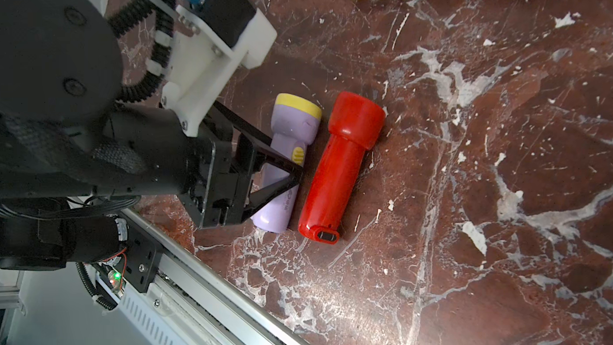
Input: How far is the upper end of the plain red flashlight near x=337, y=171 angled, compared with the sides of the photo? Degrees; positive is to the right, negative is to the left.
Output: 21
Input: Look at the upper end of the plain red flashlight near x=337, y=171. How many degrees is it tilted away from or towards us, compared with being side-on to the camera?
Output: Towards us by 1°.
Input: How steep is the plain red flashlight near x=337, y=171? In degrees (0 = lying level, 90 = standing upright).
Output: 4°.
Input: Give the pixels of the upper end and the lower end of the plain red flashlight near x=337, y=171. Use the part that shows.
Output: x=365, y=98 and x=311, y=239
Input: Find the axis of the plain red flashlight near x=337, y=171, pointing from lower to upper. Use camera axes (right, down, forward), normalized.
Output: x=0.37, y=-0.93, z=-0.06
